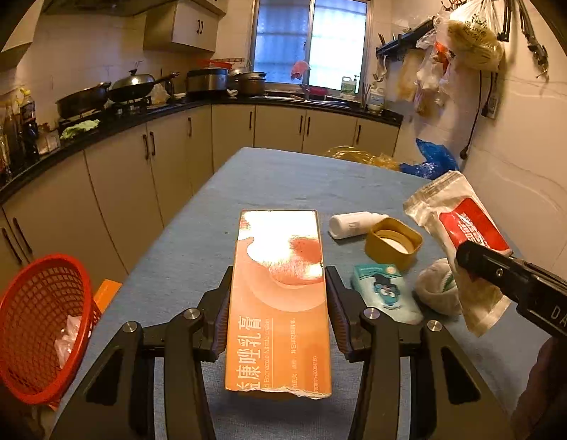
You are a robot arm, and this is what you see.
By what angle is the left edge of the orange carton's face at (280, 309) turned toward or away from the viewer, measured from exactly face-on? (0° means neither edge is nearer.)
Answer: 3° toward.
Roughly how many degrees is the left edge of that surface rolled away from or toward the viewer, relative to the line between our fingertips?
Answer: 3° toward.
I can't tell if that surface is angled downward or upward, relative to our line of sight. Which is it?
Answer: Up.
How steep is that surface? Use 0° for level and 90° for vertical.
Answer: 15°.
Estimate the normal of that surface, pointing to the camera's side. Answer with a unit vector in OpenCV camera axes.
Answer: x=0.07, y=-0.66, z=-0.75
